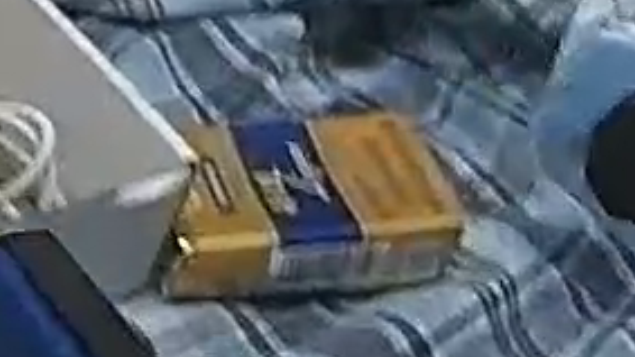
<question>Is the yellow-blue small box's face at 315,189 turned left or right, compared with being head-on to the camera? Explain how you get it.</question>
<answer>Normal (right, down, forward): (0.22, -0.81, -0.55)
Result: right</answer>
